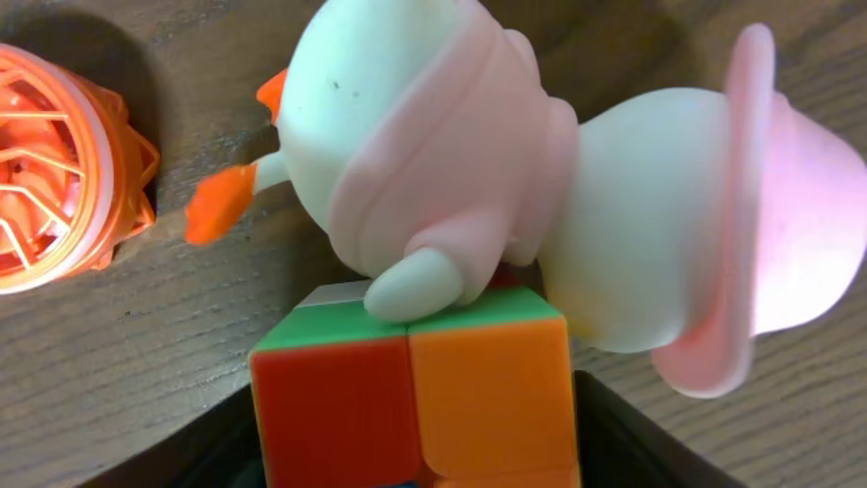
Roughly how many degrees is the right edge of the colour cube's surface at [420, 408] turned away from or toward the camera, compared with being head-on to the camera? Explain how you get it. Normal (right, down, forward): x=0.01, y=0.04, z=-1.00
Result: Toward by 1°
